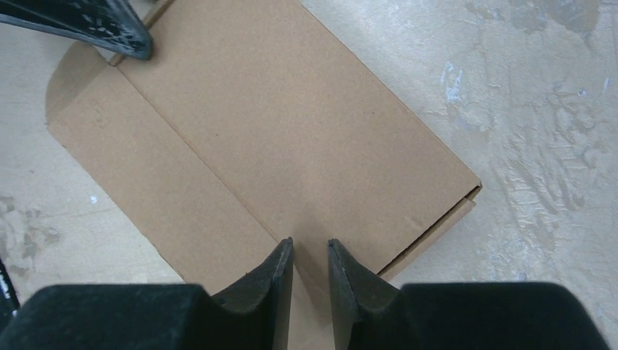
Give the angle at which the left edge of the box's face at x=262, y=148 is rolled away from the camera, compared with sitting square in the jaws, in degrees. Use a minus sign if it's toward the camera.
7
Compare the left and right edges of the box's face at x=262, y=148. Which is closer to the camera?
Right
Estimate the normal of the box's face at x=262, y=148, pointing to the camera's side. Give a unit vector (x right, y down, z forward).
(-0.13, -0.02, -0.99)
